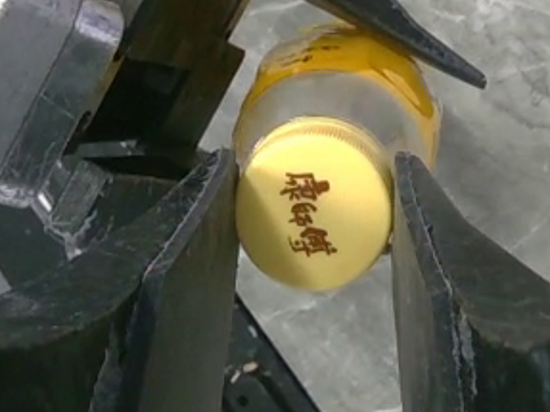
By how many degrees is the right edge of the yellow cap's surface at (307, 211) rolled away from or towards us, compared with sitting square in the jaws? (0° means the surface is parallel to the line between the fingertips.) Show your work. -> Normal (right, down, forward): x=-0.12, y=0.37, z=-0.92
Line between the fingertips: x=1.00, y=0.01, z=-0.10
Result: 1° towards us
